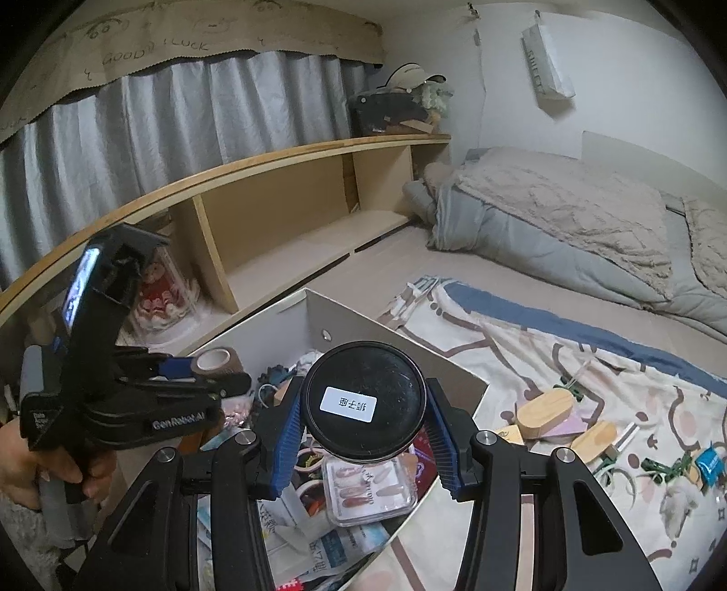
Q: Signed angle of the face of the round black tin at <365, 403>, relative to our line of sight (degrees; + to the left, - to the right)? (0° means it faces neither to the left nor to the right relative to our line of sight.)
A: 2
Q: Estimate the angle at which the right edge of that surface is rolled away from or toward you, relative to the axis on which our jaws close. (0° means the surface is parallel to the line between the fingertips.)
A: toward me by 2 deg
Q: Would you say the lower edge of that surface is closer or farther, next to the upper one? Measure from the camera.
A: closer
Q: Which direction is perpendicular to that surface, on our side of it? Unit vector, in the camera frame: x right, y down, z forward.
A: [-0.04, -0.65, -0.76]
